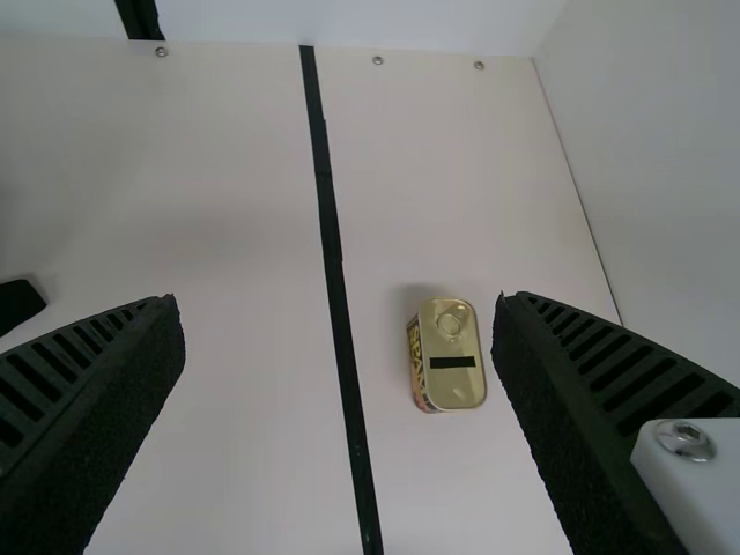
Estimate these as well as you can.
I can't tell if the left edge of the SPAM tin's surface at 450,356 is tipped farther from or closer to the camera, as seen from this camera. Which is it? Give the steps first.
Normal (right, down, forward): (0.18, -0.36, -0.92)
Result: closer
